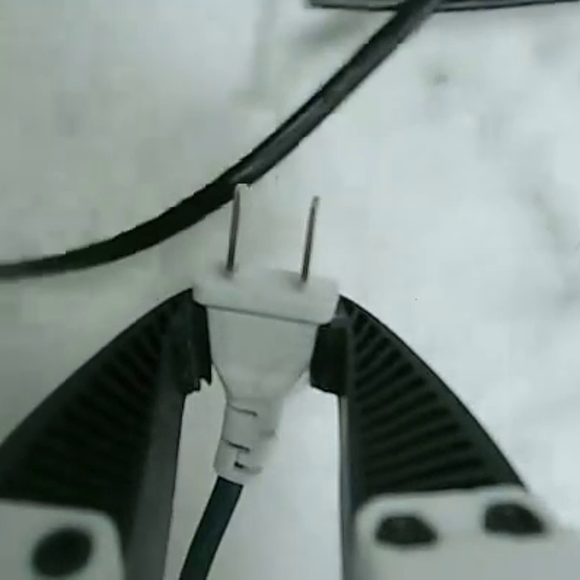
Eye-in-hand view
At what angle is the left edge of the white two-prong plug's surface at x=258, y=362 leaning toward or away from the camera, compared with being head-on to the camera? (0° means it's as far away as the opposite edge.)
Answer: Away from the camera by 7 deg
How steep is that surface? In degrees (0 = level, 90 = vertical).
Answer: 7 deg
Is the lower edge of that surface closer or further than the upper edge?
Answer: Further
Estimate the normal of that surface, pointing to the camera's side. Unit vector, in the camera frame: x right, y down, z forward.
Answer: (-0.08, 0.25, -0.96)
